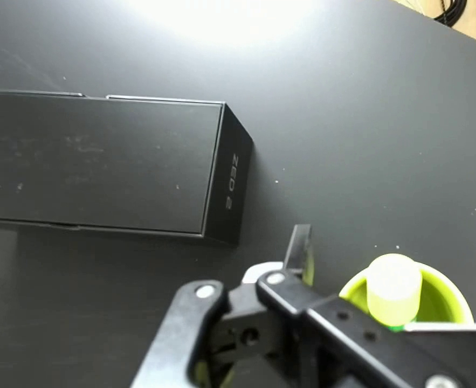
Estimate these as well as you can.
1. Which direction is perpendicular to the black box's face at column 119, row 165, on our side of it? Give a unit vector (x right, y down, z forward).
x=-0.30, y=-0.23, z=-0.93
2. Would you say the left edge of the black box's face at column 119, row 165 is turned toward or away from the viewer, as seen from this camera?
away
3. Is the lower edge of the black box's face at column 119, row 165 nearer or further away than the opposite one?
nearer
